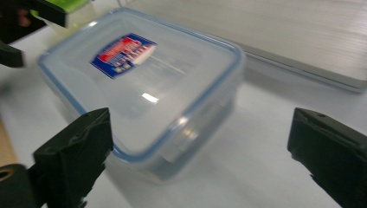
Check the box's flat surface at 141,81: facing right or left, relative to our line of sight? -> left
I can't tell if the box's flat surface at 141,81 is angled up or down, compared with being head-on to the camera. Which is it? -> up
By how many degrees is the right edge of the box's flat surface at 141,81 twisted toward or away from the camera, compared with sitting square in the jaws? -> 11° toward
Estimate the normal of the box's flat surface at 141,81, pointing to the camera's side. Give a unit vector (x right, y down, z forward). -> [-0.17, -0.56, -0.81]
